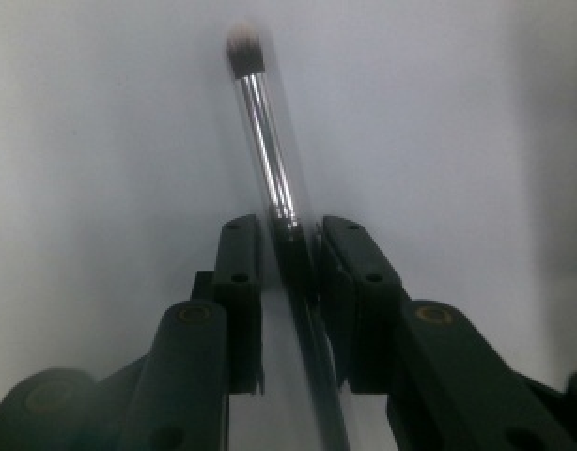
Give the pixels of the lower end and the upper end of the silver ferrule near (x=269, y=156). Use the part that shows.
(x=288, y=232) and (x=249, y=75)

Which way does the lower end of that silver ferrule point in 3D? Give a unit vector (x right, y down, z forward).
(0.24, 0.96, 0.18)

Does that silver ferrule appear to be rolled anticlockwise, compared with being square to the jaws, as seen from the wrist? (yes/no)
Yes.

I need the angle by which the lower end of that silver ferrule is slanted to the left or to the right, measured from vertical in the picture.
14 deg right.

